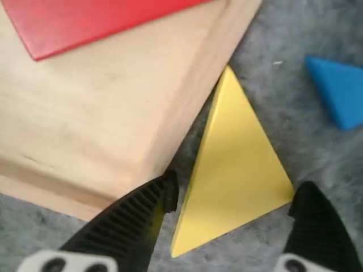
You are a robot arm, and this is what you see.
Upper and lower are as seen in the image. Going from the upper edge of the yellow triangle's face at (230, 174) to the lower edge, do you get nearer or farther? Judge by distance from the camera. Farther
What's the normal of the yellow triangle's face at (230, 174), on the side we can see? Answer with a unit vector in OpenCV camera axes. x=0.03, y=0.36, z=-0.93
